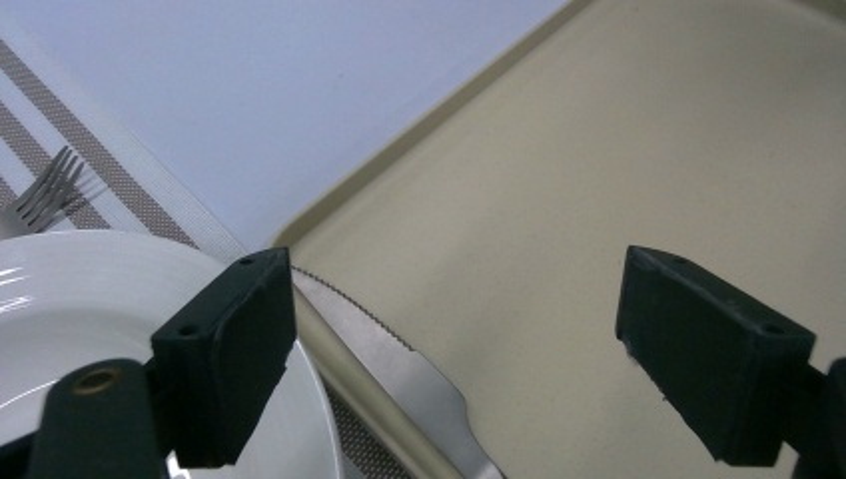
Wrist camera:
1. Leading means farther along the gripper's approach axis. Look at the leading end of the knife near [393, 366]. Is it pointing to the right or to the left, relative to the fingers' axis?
Left
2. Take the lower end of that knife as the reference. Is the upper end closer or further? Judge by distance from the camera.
Further
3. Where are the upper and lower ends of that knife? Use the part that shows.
[296, 264] and [501, 478]
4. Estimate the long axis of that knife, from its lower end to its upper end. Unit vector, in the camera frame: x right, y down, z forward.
x=-0.71, y=-0.63, z=0.32
